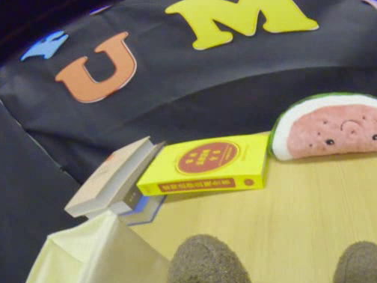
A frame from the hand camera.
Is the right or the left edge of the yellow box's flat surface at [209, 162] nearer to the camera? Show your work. Normal (right, down, forward): (-0.31, -0.85, -0.42)
Result: Right.
